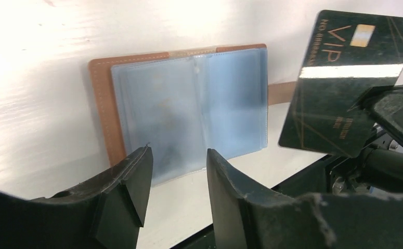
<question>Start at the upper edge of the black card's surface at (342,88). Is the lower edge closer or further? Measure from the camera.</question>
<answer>Further.</answer>
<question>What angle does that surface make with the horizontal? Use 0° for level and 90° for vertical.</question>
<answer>37 degrees.</answer>
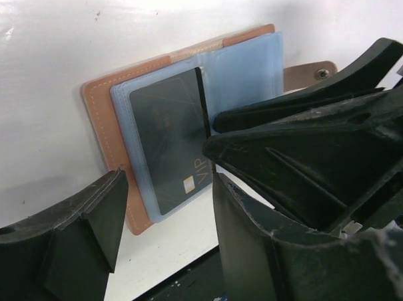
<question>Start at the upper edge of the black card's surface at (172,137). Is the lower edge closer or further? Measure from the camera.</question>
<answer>Further.</answer>
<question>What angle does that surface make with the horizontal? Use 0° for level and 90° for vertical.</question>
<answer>2 degrees.</answer>
